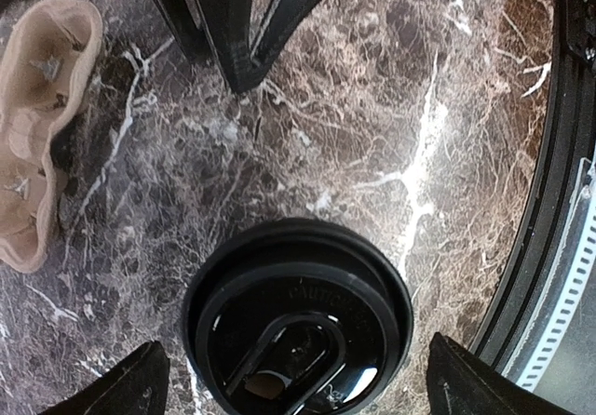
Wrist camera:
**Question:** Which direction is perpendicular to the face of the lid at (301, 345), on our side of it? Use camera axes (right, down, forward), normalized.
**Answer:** (0.01, 0.21, -0.98)

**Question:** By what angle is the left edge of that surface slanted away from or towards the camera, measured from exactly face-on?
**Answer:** 2° towards the camera.

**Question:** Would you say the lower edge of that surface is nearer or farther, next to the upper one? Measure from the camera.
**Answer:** Farther.

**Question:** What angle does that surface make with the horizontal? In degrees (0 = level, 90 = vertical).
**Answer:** 5°.

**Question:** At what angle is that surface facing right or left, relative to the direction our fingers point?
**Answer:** 0°.

